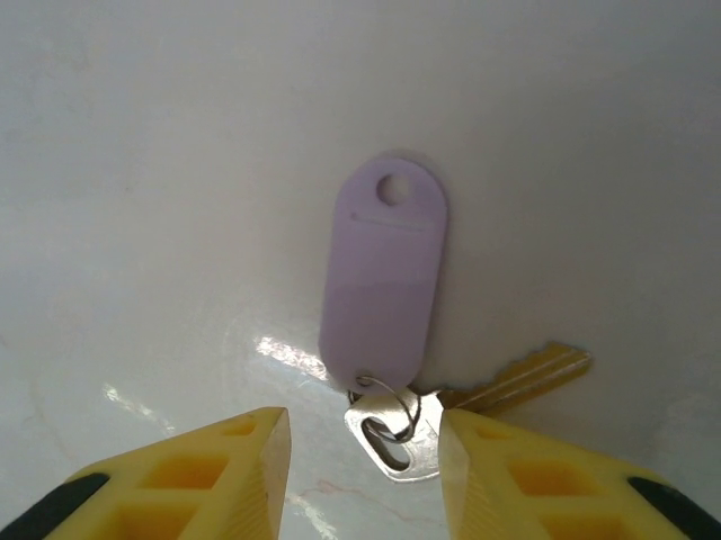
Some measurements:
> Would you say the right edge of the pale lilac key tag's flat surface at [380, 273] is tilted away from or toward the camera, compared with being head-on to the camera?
Toward the camera
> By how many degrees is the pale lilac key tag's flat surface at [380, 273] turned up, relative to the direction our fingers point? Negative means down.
12
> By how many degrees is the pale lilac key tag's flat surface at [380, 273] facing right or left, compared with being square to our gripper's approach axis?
23° left
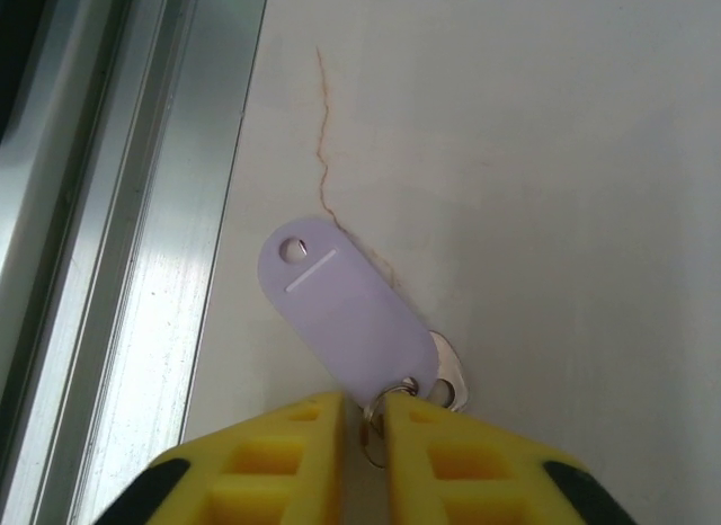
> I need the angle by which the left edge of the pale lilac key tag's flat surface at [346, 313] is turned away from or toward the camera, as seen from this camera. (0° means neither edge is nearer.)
3° toward the camera
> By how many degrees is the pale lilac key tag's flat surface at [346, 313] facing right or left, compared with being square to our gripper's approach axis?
6° right
